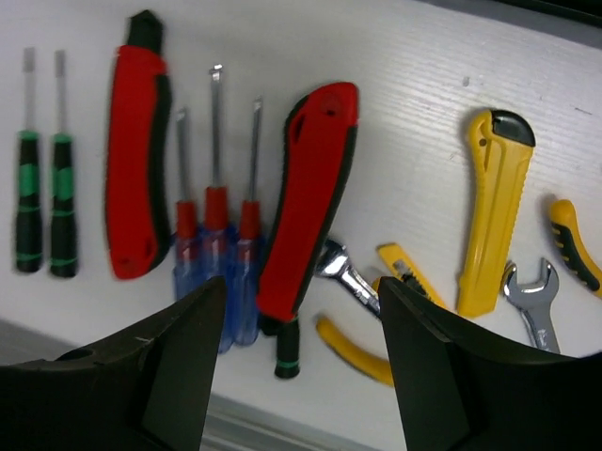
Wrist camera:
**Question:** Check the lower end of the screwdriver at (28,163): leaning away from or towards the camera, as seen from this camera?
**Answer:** Away from the camera

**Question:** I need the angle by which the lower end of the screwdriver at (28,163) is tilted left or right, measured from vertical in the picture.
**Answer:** 0 degrees

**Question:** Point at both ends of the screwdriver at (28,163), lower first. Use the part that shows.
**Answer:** (28,273) and (29,47)

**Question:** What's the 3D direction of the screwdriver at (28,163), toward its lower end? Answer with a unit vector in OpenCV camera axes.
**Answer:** [-0.20, 0.95, 0.25]

